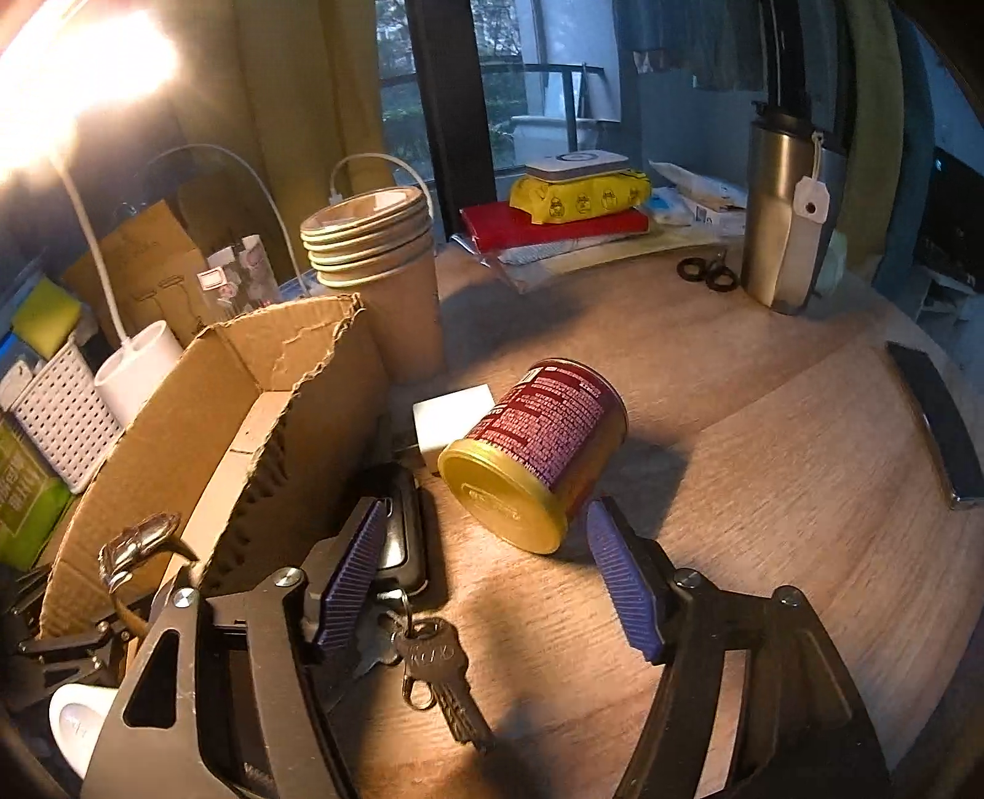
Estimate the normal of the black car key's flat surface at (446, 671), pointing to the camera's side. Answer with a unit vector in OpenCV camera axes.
x=0.17, y=-0.74, z=-0.66
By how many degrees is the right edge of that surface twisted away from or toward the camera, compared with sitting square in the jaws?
away from the camera by 9 degrees
